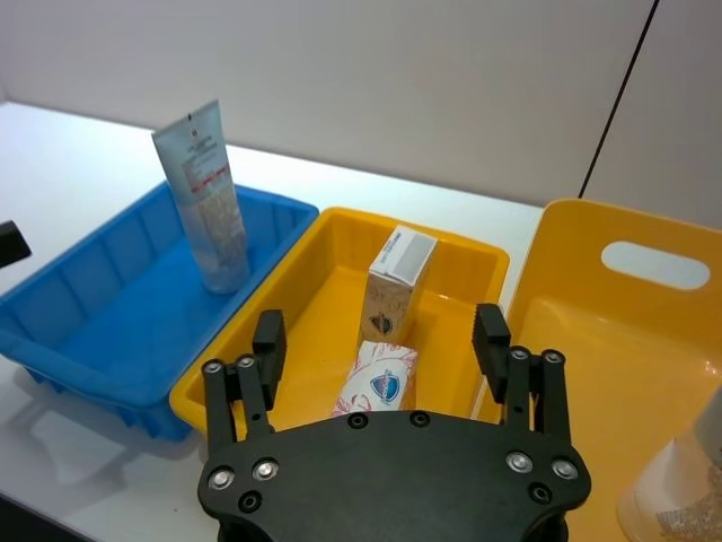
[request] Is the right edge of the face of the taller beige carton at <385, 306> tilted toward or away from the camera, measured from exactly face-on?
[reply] Toward.
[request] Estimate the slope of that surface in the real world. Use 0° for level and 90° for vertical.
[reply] 89 degrees.
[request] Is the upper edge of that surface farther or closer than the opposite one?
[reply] Closer.
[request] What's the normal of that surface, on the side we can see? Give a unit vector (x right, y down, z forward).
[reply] (-0.41, 0.61, -0.67)
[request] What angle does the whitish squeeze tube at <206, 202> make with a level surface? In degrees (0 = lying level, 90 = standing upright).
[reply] 89 degrees.
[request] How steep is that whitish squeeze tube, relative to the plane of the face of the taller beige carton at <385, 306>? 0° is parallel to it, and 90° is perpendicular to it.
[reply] 1 degree.
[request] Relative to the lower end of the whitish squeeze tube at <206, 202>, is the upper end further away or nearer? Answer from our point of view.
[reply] Nearer.
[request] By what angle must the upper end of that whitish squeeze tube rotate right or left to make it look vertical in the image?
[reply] Turn it 15 degrees right.
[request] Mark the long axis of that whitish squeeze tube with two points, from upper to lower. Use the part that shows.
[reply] <180, 104> and <231, 293>
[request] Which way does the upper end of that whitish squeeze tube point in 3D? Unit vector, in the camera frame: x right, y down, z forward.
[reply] (0.02, -0.72, -0.69)
